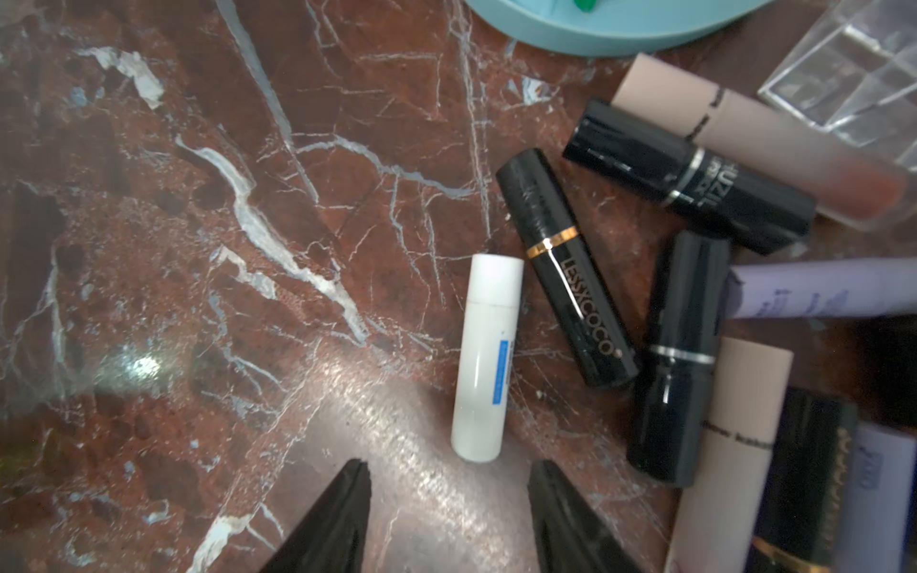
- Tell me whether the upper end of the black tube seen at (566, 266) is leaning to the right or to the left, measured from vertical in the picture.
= Left.
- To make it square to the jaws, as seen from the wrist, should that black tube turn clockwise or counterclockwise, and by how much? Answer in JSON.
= {"turn": "CW", "degrees": 27}
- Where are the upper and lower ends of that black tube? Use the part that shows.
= (518, 154) and (618, 386)
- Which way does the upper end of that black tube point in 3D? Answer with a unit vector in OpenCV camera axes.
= x=-0.40, y=-0.92, z=0.07
